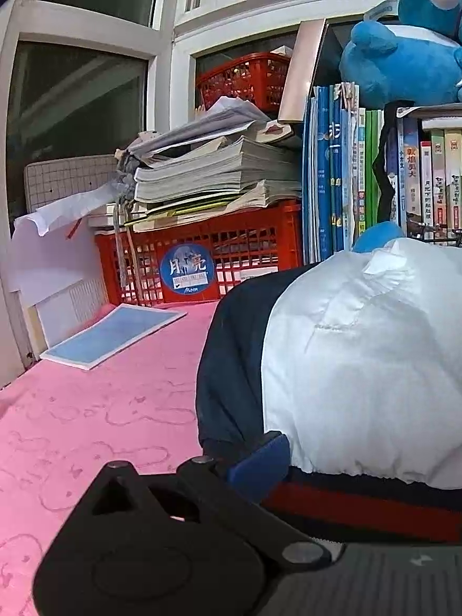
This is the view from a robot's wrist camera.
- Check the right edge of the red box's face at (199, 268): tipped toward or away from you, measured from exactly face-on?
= toward
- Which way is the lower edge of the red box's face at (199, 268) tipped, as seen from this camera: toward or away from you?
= away
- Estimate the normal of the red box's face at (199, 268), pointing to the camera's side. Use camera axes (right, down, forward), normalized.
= x=-0.44, y=0.32, z=-0.84
